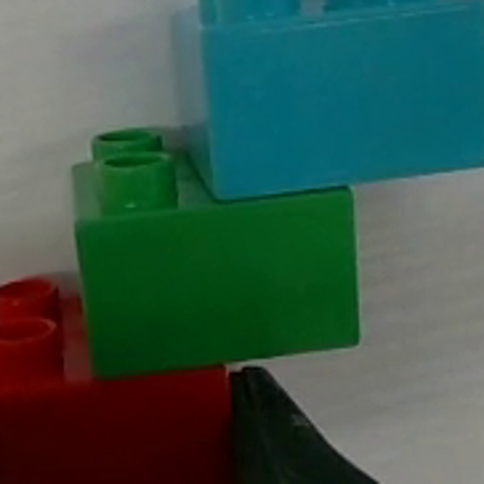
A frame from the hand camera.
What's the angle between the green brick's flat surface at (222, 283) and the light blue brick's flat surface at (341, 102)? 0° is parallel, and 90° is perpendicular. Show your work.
Normal (right, down, forward): [0.11, 0.27, -0.96]
Other normal: [0.13, 0.27, -0.95]
Result: 1°
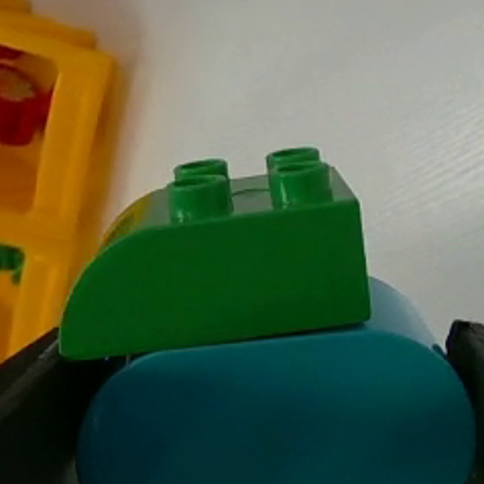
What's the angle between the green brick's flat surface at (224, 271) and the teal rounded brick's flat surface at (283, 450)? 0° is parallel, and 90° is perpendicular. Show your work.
Normal (right, down, forward): [-0.02, 0.21, -0.98]
Other normal: [-0.02, 0.22, -0.97]
Result: 1°
